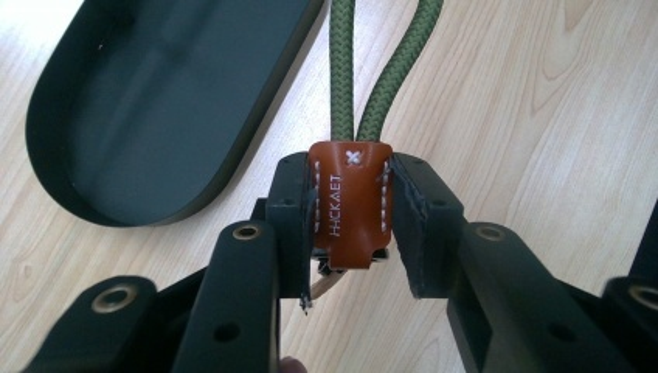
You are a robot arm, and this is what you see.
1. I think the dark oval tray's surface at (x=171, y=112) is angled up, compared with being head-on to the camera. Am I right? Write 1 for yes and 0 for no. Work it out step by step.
Normal (right, down, forward): x=-0.06, y=-0.12, z=-0.99
Result: 1
